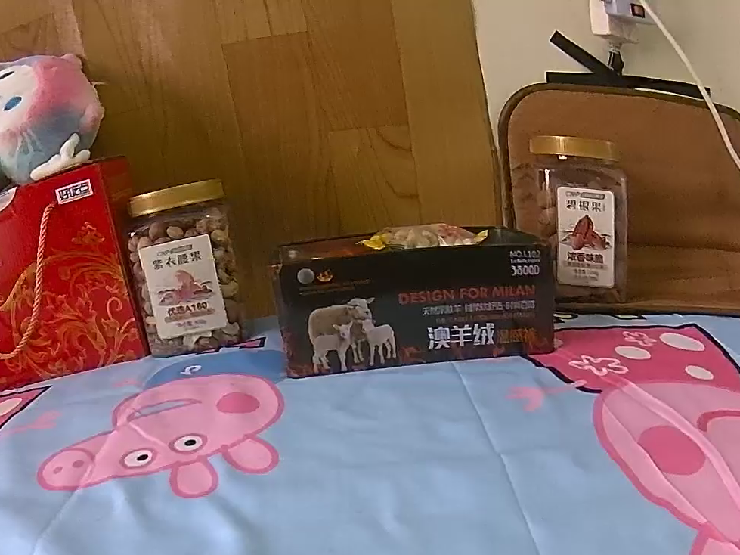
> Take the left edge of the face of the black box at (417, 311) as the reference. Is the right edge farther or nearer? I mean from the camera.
farther
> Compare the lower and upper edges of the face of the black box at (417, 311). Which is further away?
lower
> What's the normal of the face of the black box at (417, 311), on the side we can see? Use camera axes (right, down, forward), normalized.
x=0.12, y=0.17, z=-0.98
